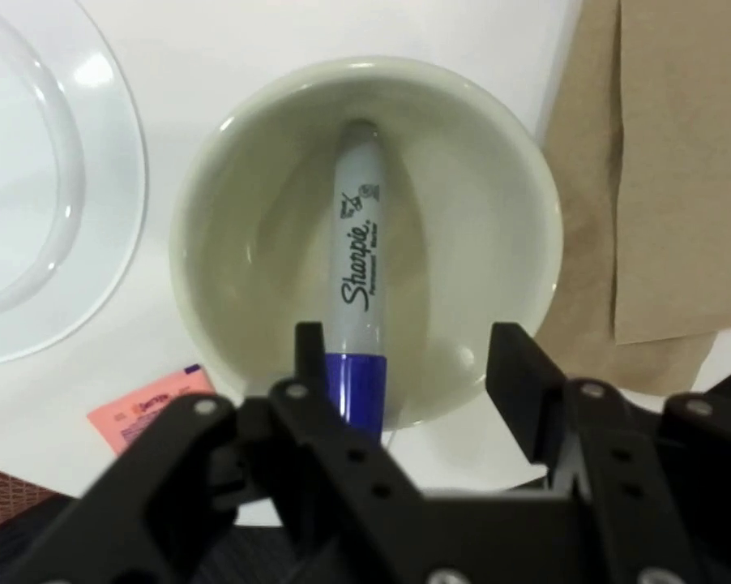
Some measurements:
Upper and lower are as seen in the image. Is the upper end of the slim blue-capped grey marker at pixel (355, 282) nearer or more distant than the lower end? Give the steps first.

Ends: upper (356, 122); lower (355, 441)
Axis, lower to upper (right, down, forward): (0.00, -0.99, 0.16)
Result: more distant

